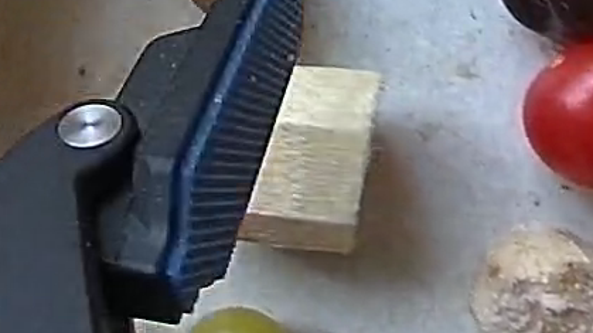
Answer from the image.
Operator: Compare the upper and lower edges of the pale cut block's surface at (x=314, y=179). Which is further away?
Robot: the lower edge
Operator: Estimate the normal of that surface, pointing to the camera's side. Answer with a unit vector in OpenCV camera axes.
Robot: (-0.01, 0.15, -0.99)
